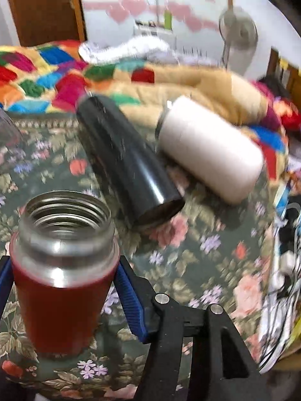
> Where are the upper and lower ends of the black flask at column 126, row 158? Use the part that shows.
column 84, row 96 and column 161, row 224
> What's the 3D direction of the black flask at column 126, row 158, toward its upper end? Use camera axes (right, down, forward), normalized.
x=-0.43, y=-0.81, z=0.40
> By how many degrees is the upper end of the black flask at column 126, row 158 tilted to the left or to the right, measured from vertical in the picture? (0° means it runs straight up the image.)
left by 31 deg
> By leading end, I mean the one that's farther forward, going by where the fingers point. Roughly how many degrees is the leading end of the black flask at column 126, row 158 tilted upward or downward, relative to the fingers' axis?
up by 44 deg
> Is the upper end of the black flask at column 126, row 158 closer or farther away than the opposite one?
farther away
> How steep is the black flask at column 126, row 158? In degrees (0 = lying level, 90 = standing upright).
0 deg
